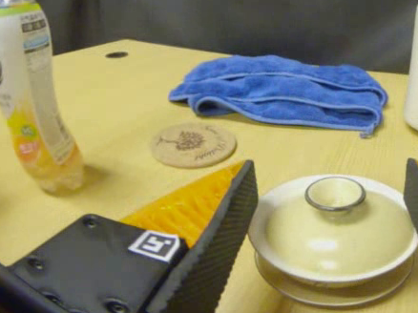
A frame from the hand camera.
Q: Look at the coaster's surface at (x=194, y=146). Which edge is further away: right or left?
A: the left edge
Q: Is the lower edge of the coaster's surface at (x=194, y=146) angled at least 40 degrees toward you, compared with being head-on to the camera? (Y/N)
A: Y
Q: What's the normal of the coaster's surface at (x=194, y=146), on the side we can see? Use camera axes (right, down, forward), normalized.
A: [-0.14, -0.81, -0.56]
